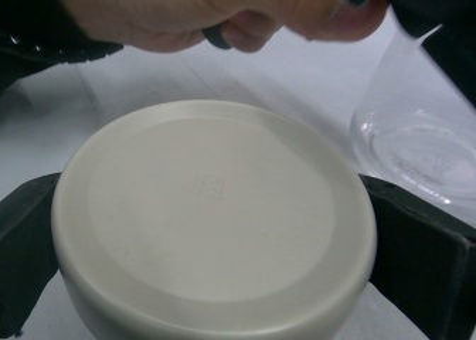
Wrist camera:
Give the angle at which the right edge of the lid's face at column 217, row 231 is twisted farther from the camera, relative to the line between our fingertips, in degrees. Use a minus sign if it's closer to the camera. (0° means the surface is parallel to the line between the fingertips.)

-1

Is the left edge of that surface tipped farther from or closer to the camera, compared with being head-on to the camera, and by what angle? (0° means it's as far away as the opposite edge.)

7° closer

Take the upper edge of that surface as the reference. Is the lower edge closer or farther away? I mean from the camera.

closer

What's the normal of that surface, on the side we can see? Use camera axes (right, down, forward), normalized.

[0.14, -0.67, -0.73]

